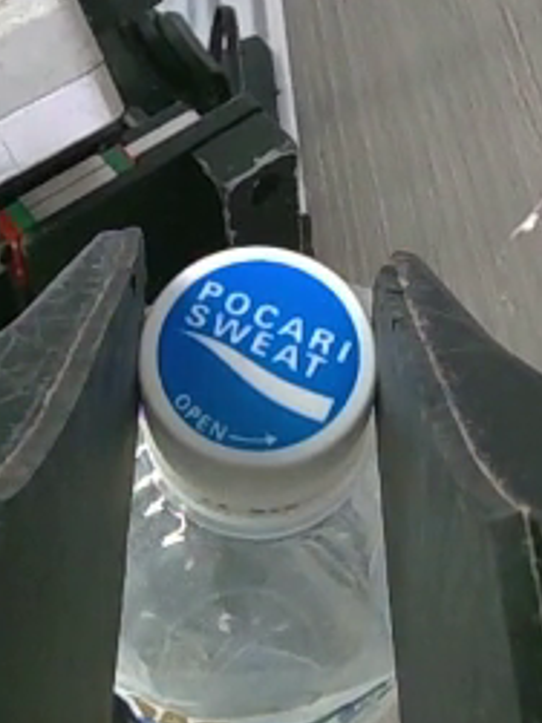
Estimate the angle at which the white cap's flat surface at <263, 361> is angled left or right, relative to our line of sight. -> 2 degrees right.
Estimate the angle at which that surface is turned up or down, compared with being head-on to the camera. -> 16 degrees up.
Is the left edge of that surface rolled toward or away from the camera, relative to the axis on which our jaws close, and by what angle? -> 3 degrees toward the camera.
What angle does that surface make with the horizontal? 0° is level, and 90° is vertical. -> 36 degrees.
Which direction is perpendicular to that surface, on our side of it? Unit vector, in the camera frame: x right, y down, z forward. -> (0.05, -0.27, -0.96)
